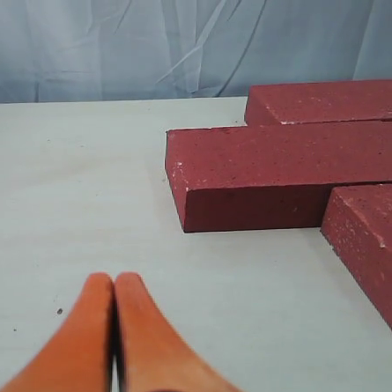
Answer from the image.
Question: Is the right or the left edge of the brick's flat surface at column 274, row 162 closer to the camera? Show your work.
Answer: Normal (right, down, forward): [0.08, -0.83, -0.56]
Result: the left edge

